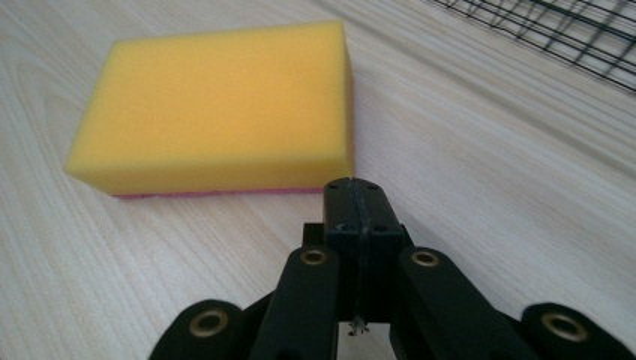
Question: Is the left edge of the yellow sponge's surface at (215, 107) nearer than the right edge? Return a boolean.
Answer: false

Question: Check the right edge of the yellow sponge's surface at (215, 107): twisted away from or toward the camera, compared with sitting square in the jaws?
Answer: toward

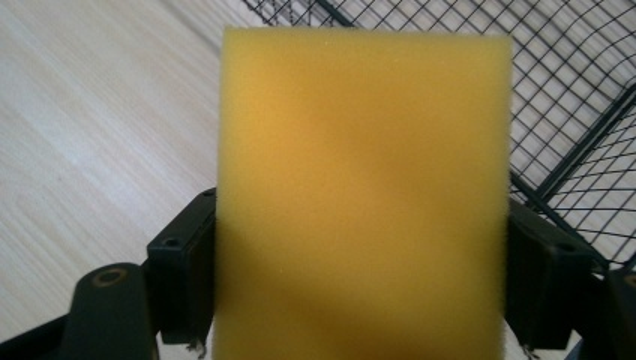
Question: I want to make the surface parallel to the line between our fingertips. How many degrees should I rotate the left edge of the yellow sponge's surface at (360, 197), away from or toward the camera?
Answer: 0°

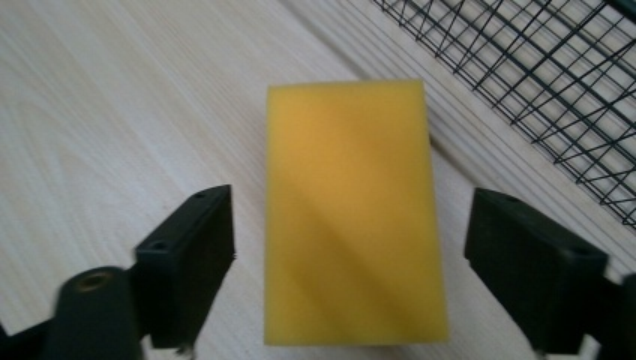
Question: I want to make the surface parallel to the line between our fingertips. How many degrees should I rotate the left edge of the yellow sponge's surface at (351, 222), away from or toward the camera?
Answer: turn it 4° toward the camera

